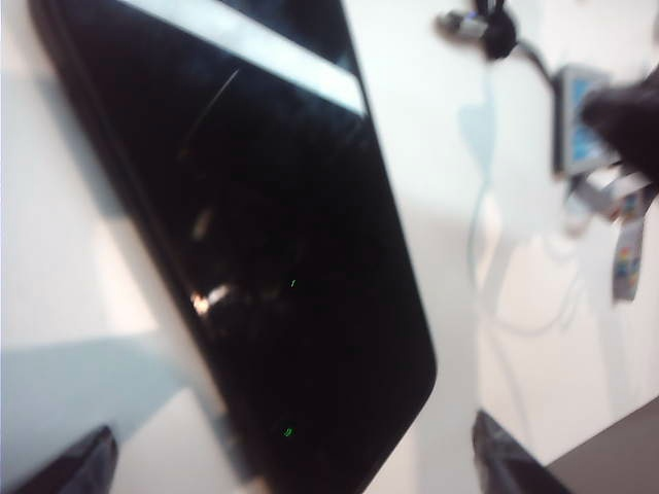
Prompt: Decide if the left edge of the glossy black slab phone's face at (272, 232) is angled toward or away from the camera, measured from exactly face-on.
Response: Toward the camera.

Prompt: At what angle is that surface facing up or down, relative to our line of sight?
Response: Down by 3 deg.

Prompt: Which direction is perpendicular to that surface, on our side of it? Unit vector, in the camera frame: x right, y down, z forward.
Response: [0.73, 0.06, -0.68]

